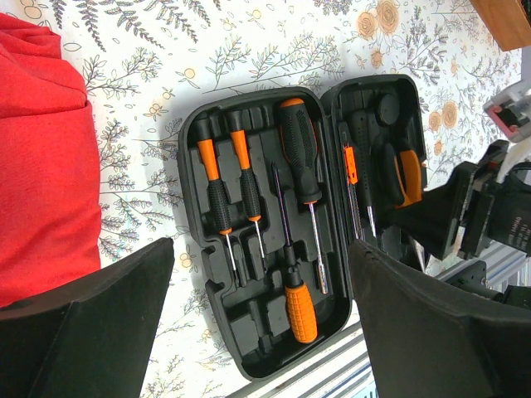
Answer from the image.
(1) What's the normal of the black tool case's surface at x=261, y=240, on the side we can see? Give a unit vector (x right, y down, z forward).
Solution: x=0.55, y=0.09, z=-0.83
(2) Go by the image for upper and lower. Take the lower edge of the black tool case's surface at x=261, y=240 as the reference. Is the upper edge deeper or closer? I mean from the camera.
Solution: Closer
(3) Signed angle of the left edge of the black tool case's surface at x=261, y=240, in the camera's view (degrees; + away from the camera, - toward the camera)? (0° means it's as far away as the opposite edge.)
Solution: -33
